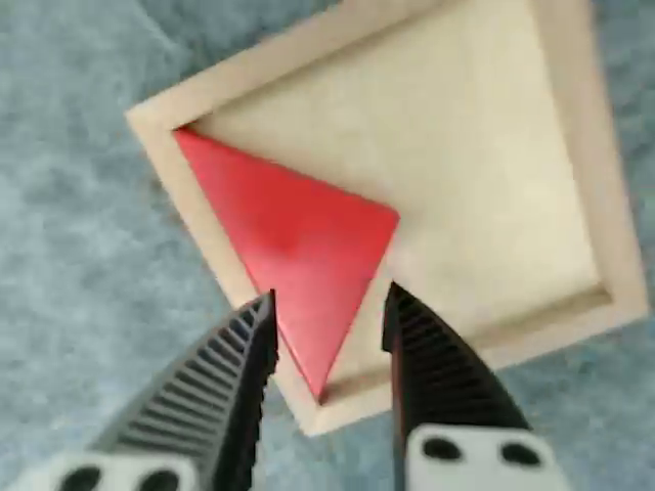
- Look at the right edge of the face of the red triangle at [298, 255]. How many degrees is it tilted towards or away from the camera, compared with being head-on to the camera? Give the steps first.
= Normal (right, down, forward): x=0.00, y=0.30, z=-0.95
Result: 4° towards
